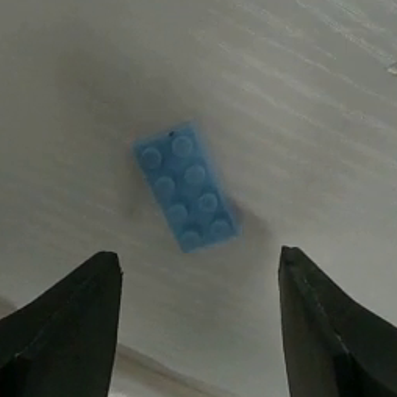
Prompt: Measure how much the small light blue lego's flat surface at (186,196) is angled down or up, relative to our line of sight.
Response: down by 26 degrees

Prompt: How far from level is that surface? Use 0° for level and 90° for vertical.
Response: 0 degrees

